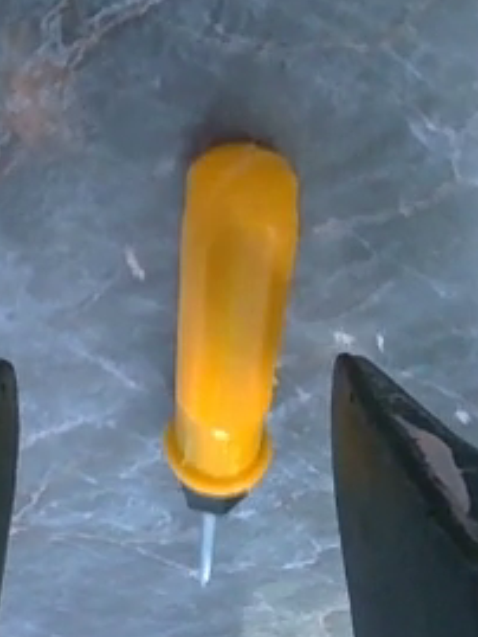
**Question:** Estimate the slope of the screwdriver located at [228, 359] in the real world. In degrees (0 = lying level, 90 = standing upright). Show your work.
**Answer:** Ends: lower [204, 583]; upper [250, 143]
Axis, upper to lower (right, down, forward): (-0.07, 0.65, 0.76)
Up: (-0.04, 0.82, -0.57)
Result: 6 deg.

